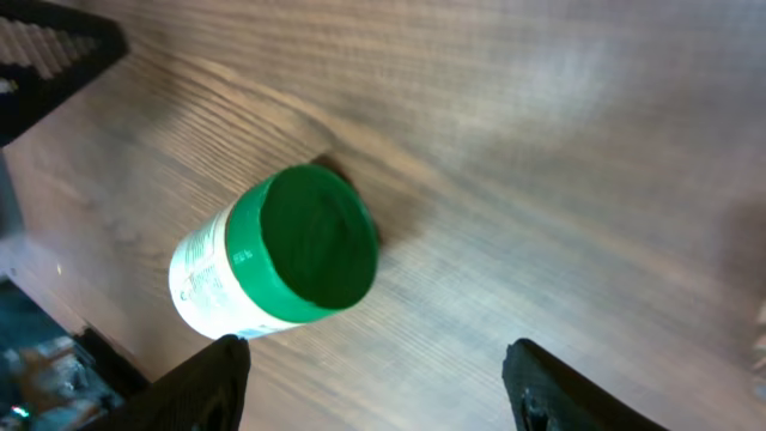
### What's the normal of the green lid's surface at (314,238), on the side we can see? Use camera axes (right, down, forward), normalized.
(0.71, -0.28, -0.64)

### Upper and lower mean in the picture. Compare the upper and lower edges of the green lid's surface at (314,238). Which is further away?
Upper

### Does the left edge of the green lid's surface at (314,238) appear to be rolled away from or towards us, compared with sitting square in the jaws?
Towards

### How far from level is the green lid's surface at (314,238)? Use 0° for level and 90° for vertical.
86 degrees

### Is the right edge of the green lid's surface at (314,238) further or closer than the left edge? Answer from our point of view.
Further

